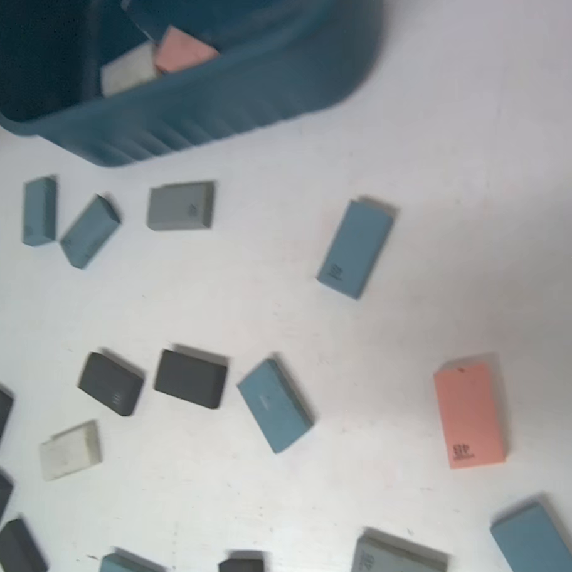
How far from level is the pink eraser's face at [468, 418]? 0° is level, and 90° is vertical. 1 deg.
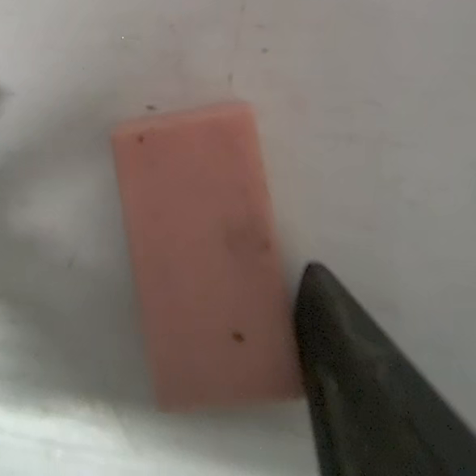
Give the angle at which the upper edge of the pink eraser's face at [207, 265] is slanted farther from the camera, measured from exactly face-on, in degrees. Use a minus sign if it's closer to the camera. -23
